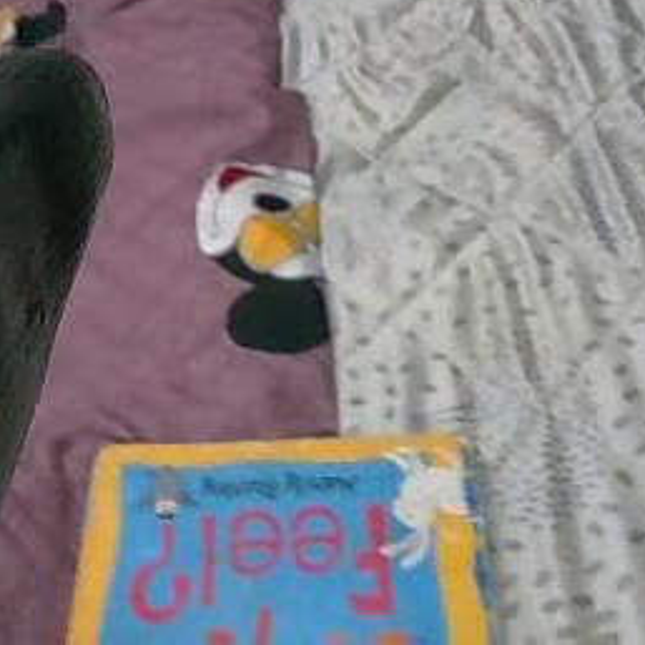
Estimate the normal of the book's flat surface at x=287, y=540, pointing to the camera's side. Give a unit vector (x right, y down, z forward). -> x=-0.03, y=-0.57, z=-0.82
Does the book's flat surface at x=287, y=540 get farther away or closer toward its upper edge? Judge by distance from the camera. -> Farther away.
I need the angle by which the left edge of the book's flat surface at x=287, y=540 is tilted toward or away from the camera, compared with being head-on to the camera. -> Away by 4 deg.
